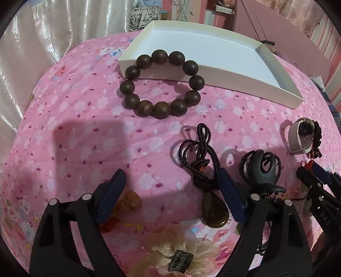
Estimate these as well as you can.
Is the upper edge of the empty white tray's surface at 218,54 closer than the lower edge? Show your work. Normal (right, down, forward): [0.03, -0.40, -0.92]
Result: nope
